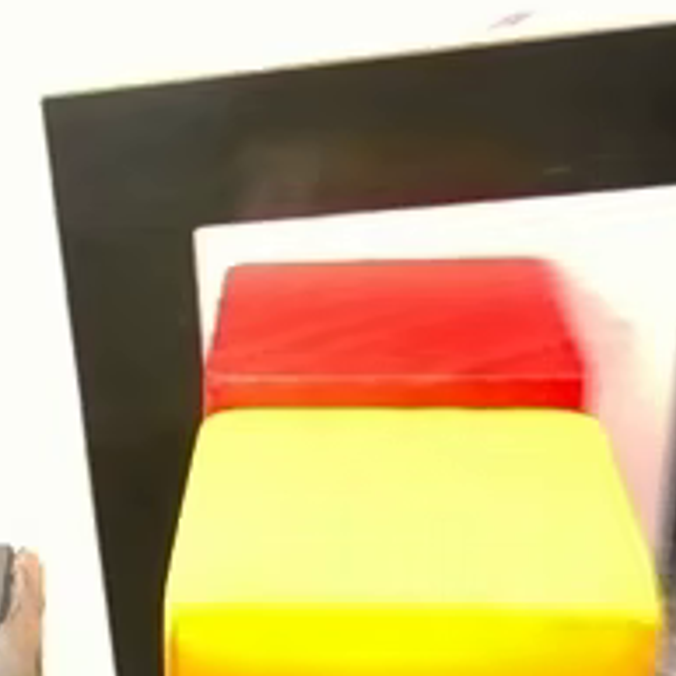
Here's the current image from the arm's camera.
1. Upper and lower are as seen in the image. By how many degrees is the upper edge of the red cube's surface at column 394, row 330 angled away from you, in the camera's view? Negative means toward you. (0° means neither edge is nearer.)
69
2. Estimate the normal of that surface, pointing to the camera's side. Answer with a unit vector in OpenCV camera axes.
(0.01, -0.93, -0.36)
